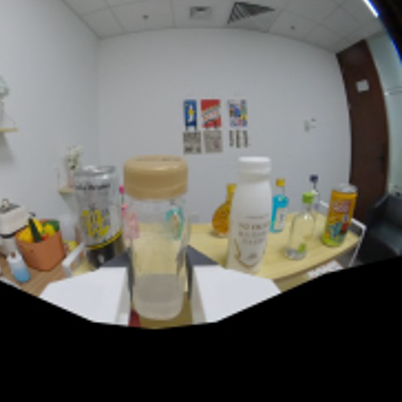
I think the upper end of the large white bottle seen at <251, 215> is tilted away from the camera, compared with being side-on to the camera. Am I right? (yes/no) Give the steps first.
Ends: upper <255, 157>; lower <240, 271>
Axis, lower to upper (right, down, forward): (0.05, -0.97, -0.24)
Result: no
